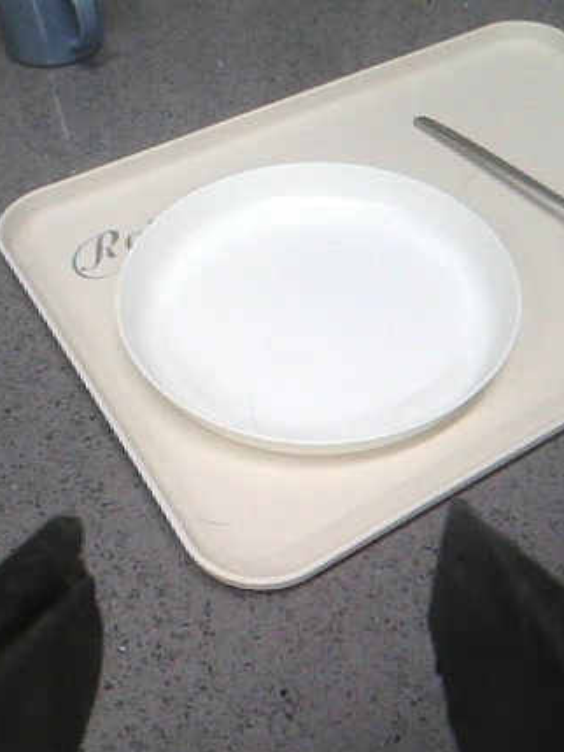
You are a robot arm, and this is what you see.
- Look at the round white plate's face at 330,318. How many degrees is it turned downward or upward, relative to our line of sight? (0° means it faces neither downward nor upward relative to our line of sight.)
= upward by 44°
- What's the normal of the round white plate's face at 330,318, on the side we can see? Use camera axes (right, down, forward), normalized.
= [-0.03, -0.64, -0.76]
